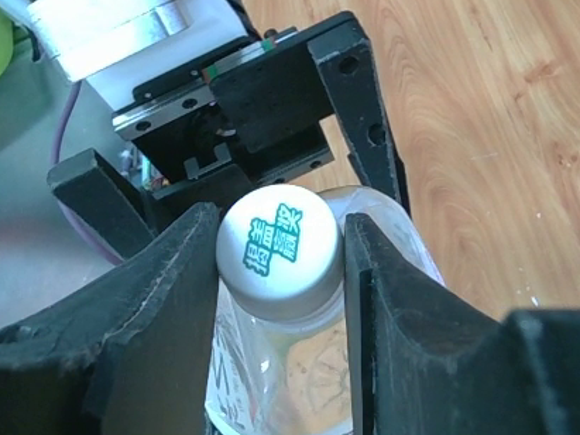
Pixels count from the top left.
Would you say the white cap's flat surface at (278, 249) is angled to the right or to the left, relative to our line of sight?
Left
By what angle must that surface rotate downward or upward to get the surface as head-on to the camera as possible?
Turn it down by 11 degrees
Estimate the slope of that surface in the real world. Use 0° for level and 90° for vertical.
18 degrees
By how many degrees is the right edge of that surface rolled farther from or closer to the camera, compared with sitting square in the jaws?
Closer by 5 degrees
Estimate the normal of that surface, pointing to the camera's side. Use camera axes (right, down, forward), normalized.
(-0.13, -0.25, -0.96)
